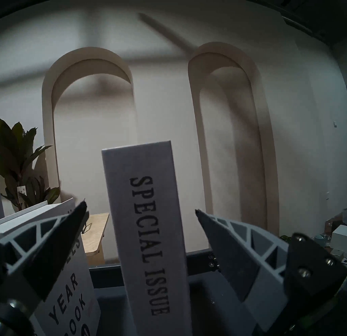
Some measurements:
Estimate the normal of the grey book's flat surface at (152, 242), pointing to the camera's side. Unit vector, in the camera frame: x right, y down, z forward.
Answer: (0.22, 0.03, -0.97)
